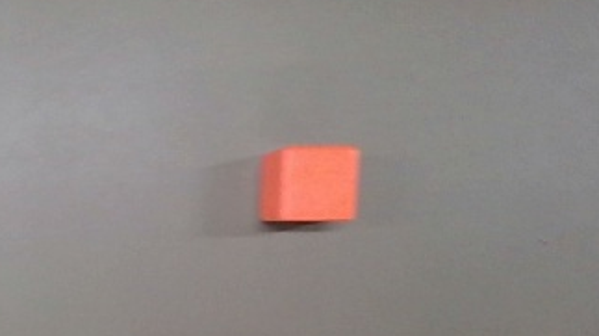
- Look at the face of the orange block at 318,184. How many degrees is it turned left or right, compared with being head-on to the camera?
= right by 23 degrees
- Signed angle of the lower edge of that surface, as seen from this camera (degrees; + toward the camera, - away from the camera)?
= 1
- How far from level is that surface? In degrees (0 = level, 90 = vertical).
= 2 degrees
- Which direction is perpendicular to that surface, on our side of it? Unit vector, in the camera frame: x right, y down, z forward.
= [0.37, -0.03, -0.93]
